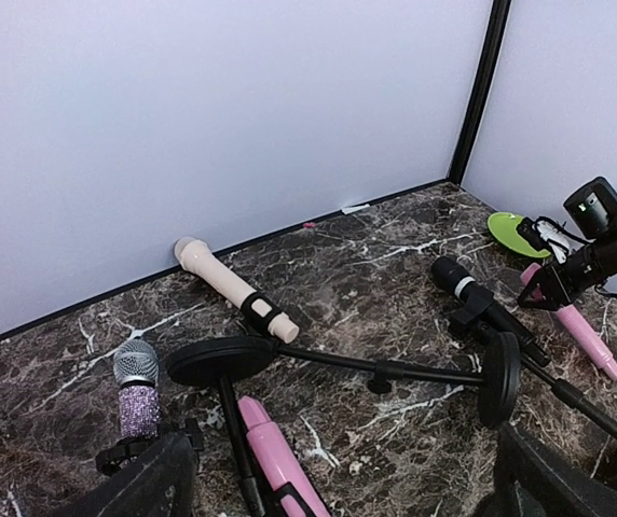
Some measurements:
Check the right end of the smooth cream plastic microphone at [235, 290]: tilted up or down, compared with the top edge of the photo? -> down
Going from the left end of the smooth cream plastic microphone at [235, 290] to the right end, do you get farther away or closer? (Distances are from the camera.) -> closer
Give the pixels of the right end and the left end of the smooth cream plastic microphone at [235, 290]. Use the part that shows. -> [295, 338] and [177, 241]
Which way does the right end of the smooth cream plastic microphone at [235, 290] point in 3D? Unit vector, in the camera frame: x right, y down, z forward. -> [0.73, 0.47, -0.49]
